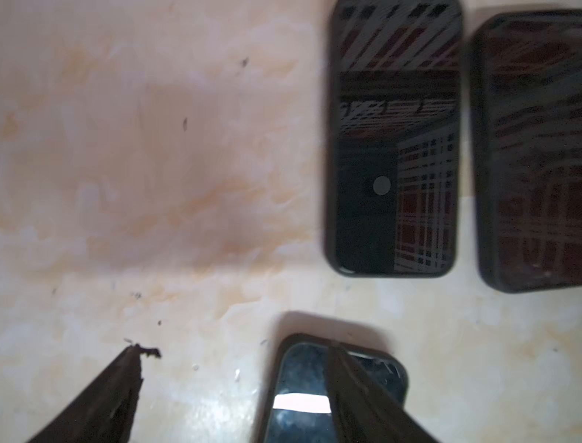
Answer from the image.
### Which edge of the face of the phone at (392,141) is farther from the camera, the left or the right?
Right.

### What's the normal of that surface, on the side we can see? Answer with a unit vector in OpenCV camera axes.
x=0.28, y=0.04, z=-0.96

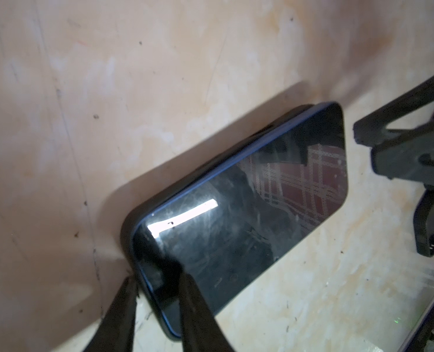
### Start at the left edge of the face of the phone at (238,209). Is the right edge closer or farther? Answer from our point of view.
Farther.

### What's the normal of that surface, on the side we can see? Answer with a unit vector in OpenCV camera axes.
x=0.60, y=0.15, z=-0.78

